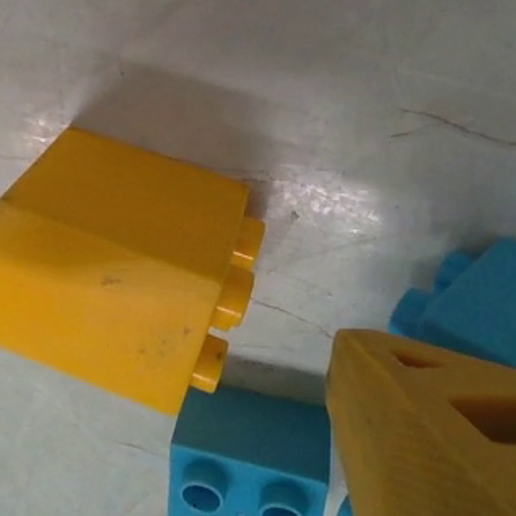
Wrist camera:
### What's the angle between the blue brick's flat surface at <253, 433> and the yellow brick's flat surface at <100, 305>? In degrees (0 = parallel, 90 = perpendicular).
87 deg

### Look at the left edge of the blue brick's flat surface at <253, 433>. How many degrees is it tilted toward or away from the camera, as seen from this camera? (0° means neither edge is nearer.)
7 deg toward

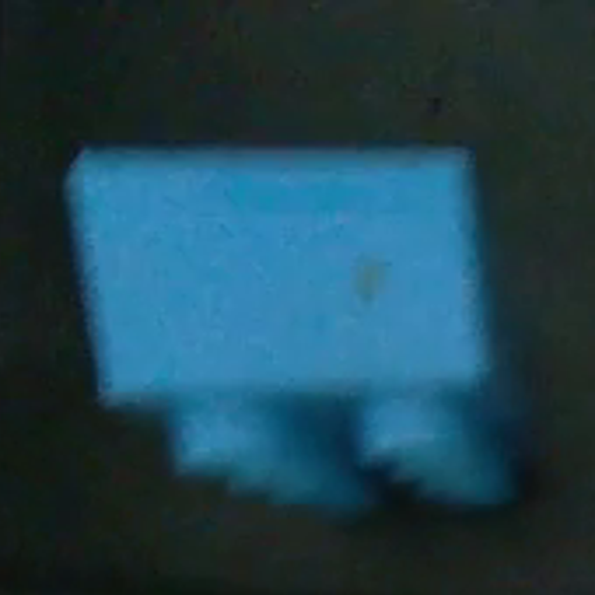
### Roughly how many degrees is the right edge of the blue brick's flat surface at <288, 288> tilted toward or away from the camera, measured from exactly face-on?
12 deg toward

